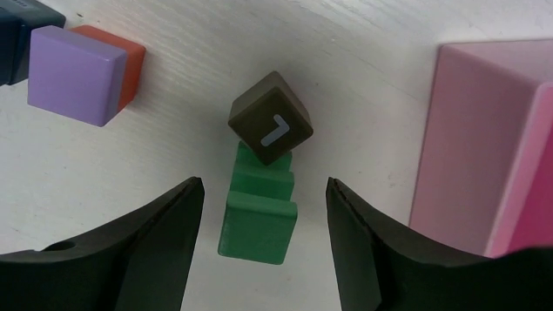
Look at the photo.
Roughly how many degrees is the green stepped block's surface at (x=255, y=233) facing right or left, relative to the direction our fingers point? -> Right by 1°
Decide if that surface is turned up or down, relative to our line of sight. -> Down
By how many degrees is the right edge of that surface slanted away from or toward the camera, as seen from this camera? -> Toward by 3°
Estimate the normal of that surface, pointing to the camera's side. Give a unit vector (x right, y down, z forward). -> x=0.01, y=0.43, z=-0.90
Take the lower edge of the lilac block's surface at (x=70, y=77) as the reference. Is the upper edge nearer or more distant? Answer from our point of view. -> Nearer
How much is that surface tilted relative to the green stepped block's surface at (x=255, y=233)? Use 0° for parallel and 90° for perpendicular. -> 1°
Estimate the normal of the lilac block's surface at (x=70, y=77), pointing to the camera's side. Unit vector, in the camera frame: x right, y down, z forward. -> x=0.03, y=0.44, z=-0.90
